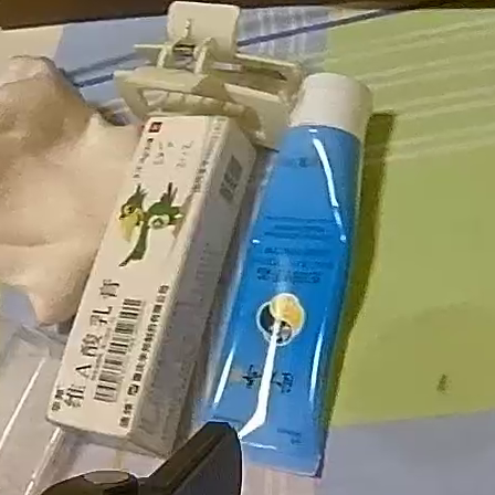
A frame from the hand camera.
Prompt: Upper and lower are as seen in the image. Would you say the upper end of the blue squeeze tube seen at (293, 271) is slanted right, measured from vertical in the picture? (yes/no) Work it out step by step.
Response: Ends: upper (334, 73); lower (256, 469)
Result: Yes

